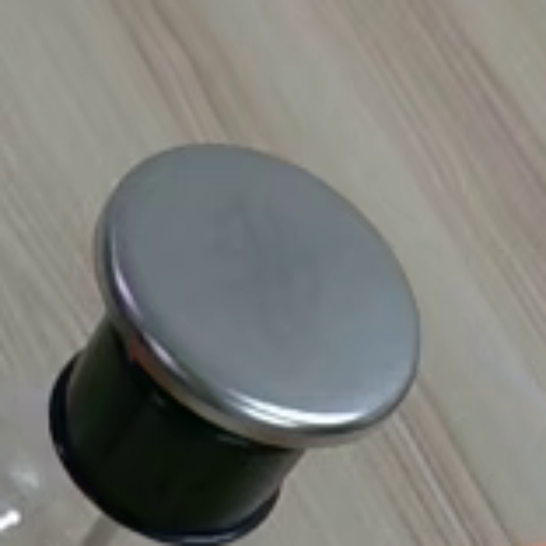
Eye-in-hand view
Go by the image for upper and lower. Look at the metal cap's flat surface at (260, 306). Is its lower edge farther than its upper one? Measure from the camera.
no

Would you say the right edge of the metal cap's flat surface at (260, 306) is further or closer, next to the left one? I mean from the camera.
further

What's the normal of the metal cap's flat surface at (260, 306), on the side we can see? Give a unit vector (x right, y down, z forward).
[0.41, -0.64, -0.66]

